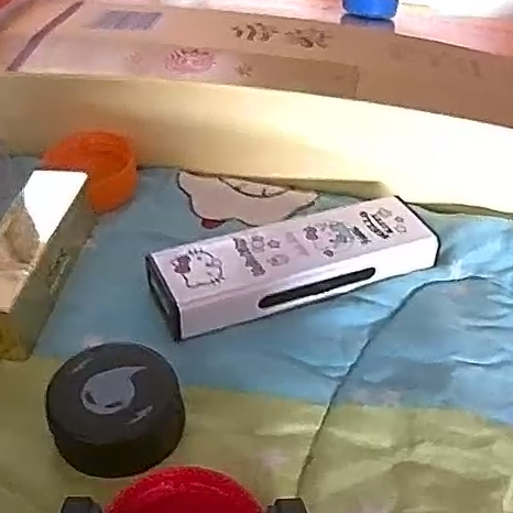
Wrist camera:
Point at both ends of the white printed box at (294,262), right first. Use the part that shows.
(432,221) and (156,305)
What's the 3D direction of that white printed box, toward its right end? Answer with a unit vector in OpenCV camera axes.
x=0.90, y=-0.27, z=0.35
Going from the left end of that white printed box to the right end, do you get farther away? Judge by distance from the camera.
Yes.
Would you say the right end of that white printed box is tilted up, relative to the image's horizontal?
Yes.
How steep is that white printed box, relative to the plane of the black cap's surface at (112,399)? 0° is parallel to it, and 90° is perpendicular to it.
4 degrees.
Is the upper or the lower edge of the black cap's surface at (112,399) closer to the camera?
Lower.
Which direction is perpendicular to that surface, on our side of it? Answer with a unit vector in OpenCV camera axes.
x=-0.02, y=-0.74, z=-0.68
